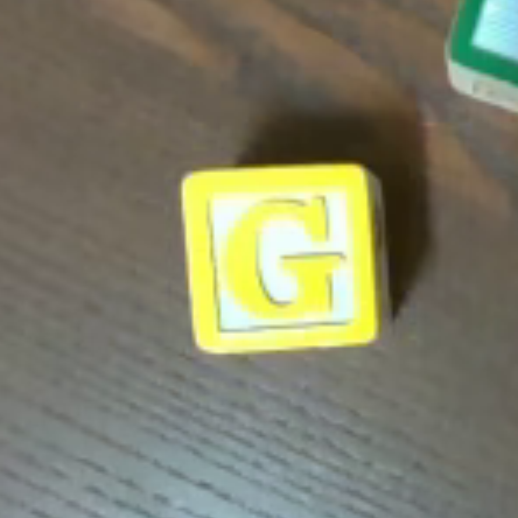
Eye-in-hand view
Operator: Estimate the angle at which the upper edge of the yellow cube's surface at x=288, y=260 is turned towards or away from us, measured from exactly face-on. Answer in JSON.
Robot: {"direction": "towards", "degrees": 1}
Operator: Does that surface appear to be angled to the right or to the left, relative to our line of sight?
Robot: Left
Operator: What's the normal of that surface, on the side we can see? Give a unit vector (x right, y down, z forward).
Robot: x=-0.18, y=0.02, z=-0.98
